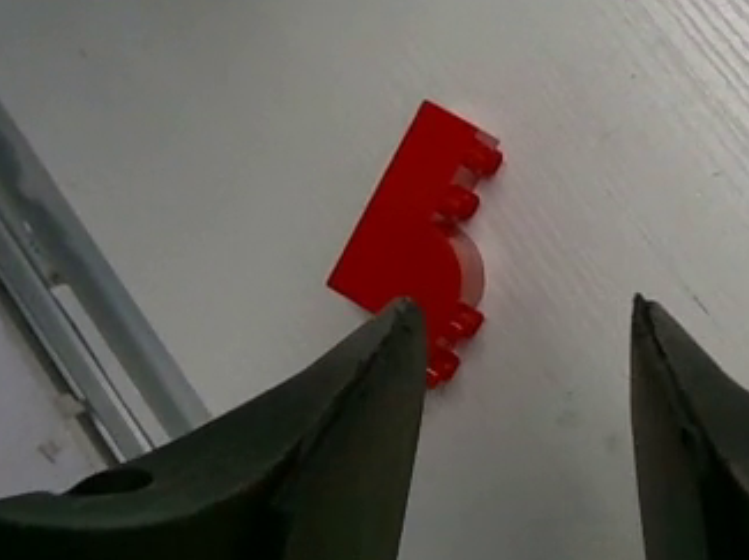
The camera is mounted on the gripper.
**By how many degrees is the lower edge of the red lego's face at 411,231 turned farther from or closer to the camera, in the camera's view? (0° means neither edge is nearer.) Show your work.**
Normal (right, down, forward): (-0.28, 0.05, -0.96)
Result: 0°

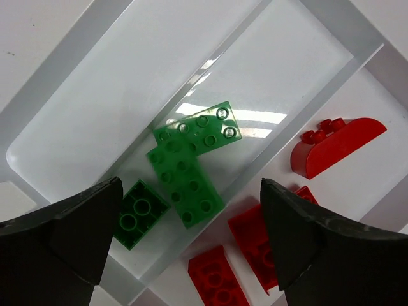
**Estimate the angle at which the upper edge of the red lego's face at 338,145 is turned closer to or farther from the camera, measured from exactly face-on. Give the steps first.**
Normal (right, down, forward): (0.01, 0.10, -1.00)
Result: 5° closer to the camera

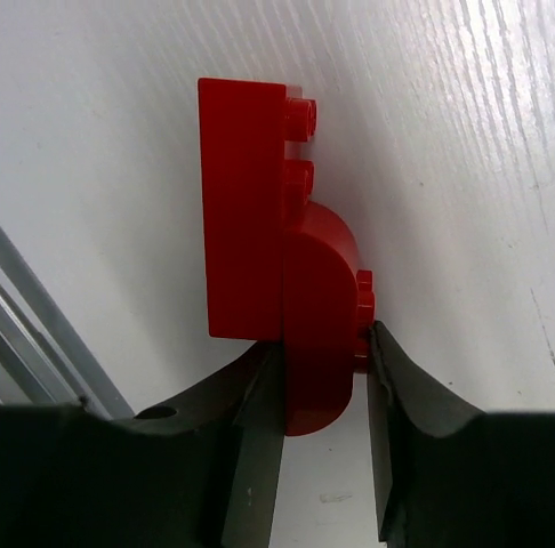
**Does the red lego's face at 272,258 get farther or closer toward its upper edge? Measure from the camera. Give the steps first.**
Normal (right, down, forward): (-0.12, 0.36, -0.93)
Result: closer

